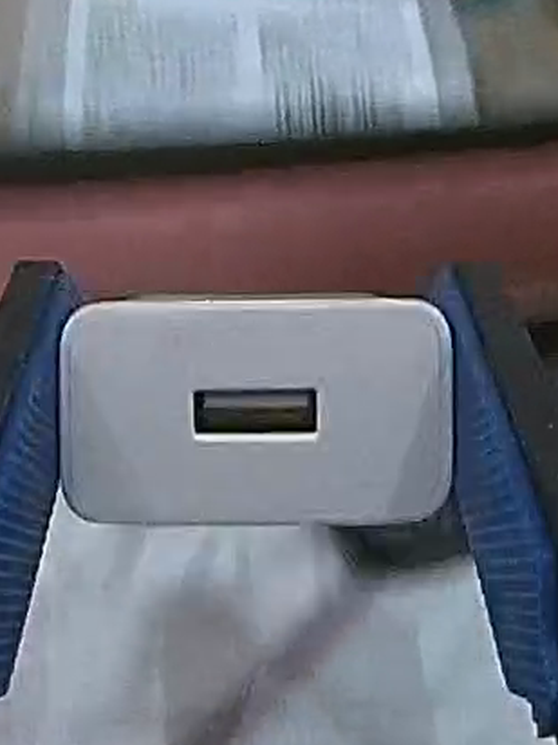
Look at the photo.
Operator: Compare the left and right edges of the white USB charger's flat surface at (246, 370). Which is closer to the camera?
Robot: The right edge.
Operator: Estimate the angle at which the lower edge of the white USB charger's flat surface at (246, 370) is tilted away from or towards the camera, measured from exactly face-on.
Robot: Away from the camera by 8°.
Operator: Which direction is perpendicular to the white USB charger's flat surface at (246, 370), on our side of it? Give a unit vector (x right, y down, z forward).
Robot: x=-0.15, y=0.14, z=-0.98
